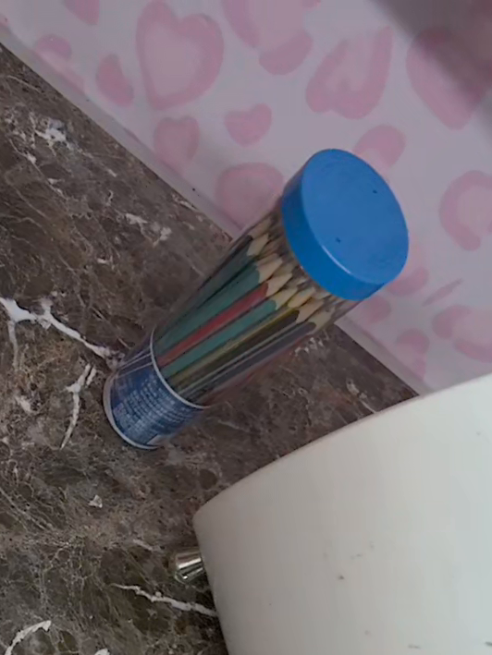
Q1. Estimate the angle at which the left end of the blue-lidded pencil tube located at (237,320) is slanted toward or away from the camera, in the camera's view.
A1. Away by 39°.

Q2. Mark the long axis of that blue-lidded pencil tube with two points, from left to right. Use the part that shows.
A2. (114,429) and (388,185)

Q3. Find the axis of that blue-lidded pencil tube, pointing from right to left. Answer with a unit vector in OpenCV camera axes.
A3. [-0.63, 0.49, 0.60]

